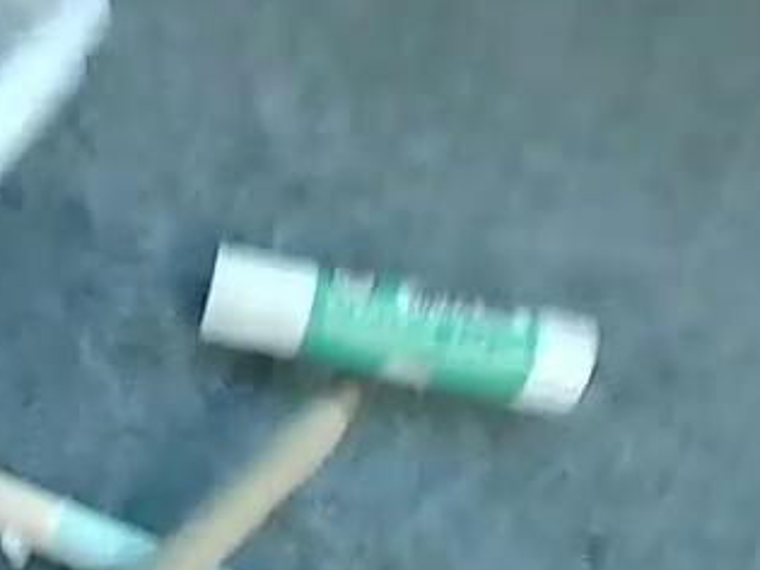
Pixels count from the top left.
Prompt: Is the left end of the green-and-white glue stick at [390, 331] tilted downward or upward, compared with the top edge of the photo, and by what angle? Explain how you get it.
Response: Ends: left [209, 289]; right [589, 378]
Result: 13° up.

